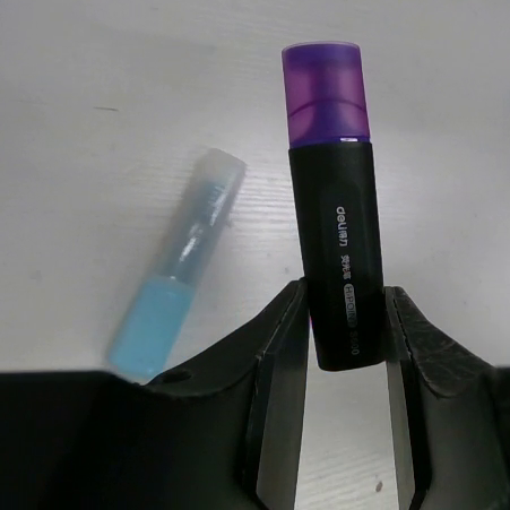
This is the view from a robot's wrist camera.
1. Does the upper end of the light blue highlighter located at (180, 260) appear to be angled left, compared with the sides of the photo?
No.
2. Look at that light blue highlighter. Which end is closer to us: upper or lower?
Lower.
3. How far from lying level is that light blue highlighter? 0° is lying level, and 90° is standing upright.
10 degrees.
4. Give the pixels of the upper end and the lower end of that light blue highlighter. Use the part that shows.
(227, 153) and (129, 377)
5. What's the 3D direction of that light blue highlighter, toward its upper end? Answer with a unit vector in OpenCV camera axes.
(0.30, -0.88, 0.38)
